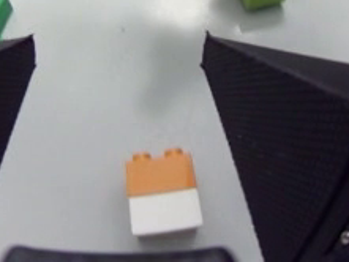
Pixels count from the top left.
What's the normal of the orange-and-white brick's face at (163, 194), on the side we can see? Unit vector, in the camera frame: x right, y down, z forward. [0.00, -0.34, -0.94]
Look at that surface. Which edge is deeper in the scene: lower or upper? the upper edge
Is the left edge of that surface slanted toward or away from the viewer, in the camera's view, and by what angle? away from the viewer by 1 degree
